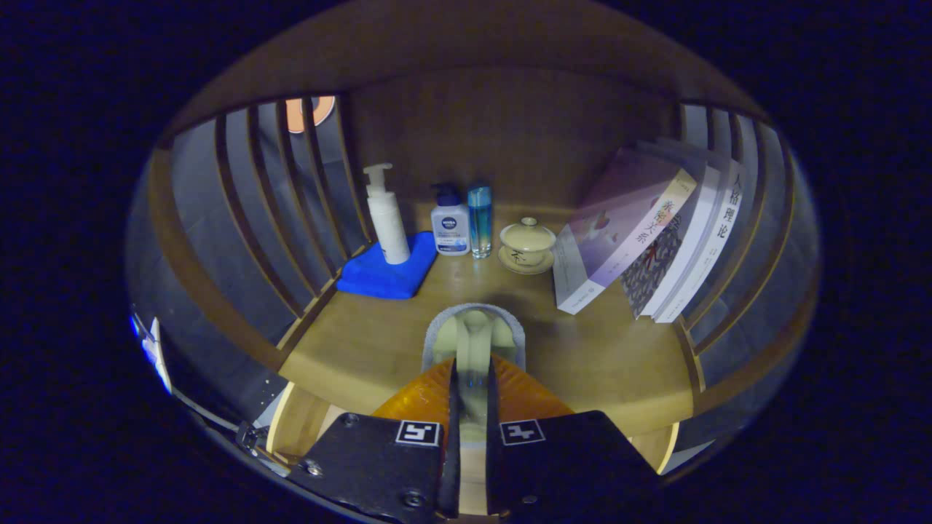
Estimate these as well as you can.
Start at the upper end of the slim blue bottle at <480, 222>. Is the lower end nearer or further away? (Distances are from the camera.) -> Further away.
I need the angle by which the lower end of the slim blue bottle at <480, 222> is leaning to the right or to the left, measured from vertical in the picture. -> To the right by 2°.
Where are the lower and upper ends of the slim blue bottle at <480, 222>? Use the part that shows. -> <481, 259> and <479, 185>
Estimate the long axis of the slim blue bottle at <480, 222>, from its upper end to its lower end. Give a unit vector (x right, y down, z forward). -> x=0.06, y=0.76, z=0.65
